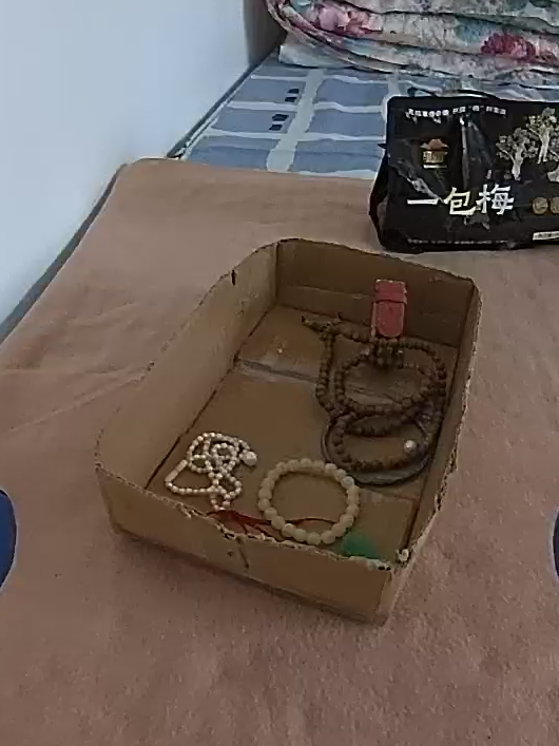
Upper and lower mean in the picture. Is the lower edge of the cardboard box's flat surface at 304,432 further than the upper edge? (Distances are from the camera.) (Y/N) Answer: N
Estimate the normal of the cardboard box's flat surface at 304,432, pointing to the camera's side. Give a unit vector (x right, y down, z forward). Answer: (0.00, -0.76, -0.65)
